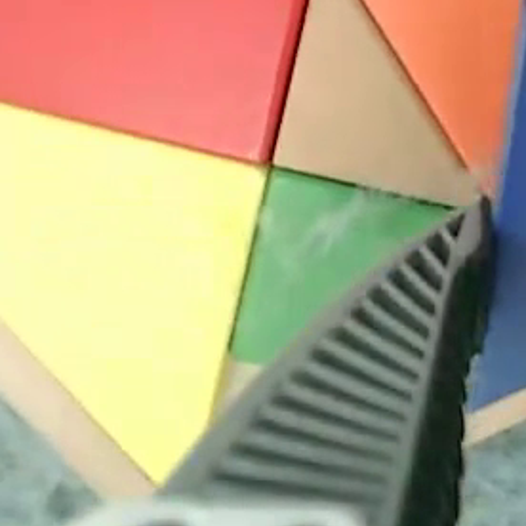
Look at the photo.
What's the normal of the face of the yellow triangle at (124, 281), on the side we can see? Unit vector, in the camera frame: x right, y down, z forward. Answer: [-0.20, 0.49, -0.85]
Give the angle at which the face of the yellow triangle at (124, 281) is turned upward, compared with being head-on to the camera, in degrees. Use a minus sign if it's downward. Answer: -31
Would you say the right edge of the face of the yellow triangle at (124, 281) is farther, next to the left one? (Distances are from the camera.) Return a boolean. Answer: false
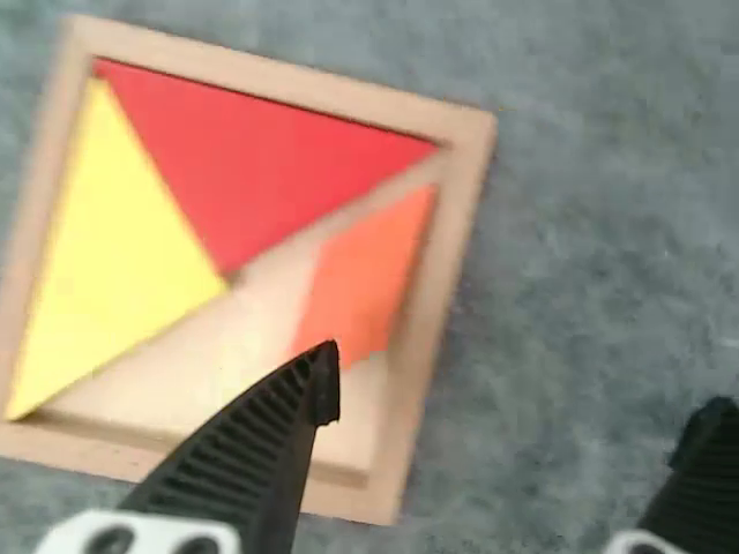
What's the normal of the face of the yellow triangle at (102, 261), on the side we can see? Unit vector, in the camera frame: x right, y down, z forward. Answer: [0.04, 0.06, -1.00]
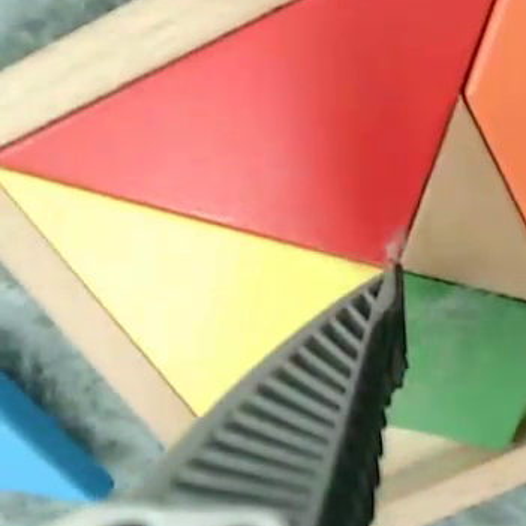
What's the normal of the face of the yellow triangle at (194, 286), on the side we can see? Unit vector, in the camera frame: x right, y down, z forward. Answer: [-0.21, 0.49, -0.85]
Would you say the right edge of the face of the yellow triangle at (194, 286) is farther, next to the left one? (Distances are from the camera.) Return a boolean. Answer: false
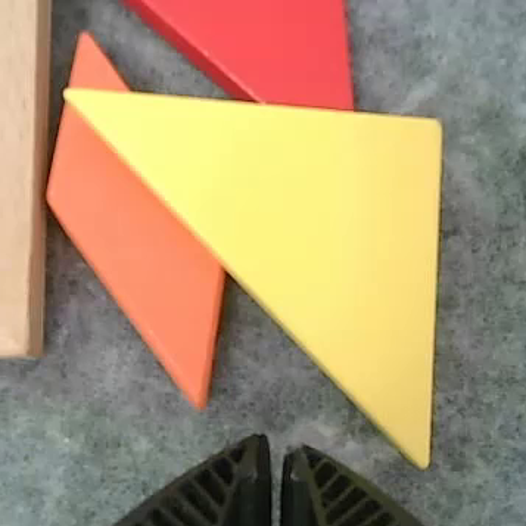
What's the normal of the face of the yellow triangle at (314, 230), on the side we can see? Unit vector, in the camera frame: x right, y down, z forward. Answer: [0.09, -0.14, -0.99]
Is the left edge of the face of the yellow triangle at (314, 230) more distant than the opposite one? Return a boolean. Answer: false
